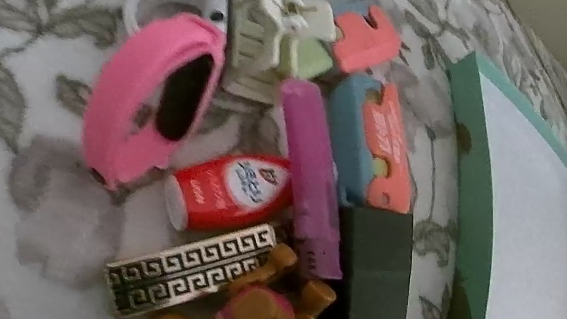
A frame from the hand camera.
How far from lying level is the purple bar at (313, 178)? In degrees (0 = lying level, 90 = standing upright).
2 deg
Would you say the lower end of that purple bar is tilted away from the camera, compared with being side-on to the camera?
no
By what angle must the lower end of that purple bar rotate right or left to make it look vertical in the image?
turn it 8 deg left
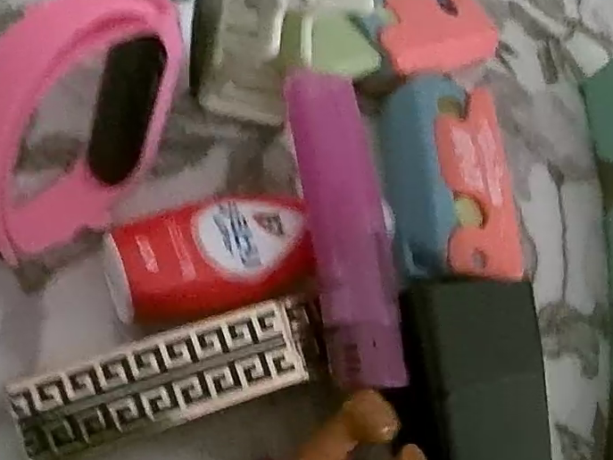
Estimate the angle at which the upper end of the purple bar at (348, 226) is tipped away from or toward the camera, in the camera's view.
21 deg away from the camera
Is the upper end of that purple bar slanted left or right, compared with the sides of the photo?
left
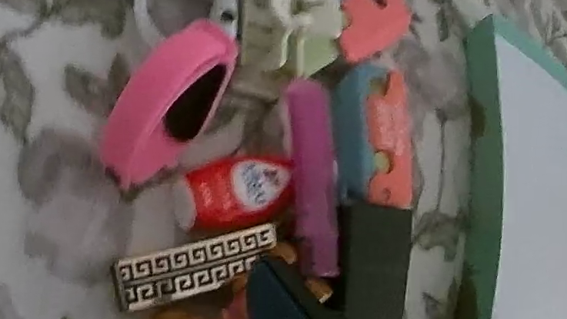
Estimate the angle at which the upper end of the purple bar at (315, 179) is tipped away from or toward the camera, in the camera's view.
10 deg away from the camera
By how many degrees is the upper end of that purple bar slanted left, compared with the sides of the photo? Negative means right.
5
